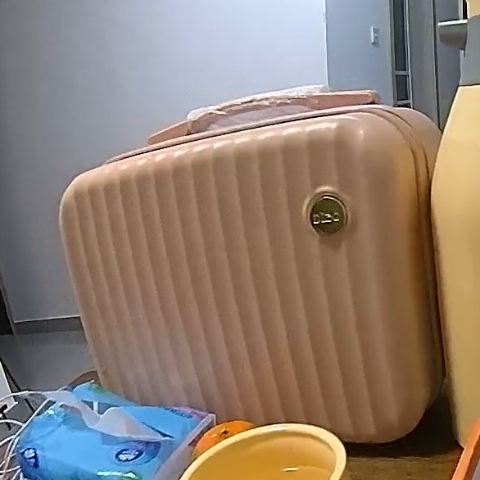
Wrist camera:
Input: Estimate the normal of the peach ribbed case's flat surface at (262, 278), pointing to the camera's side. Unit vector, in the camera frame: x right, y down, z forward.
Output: (-0.50, 0.25, -0.83)
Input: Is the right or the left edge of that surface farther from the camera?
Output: Left
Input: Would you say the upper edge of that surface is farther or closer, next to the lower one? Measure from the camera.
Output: Closer
